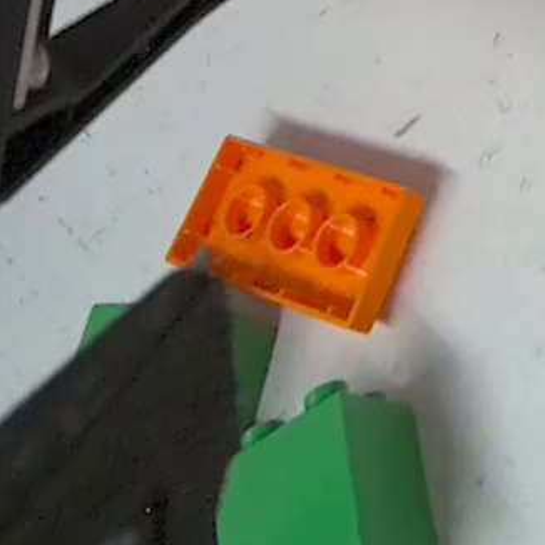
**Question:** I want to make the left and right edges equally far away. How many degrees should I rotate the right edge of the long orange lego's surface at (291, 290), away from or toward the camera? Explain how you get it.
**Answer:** Normal (right, down, forward): [-0.62, -0.19, -0.76]
Result: Turn it away from the camera by 38 deg.

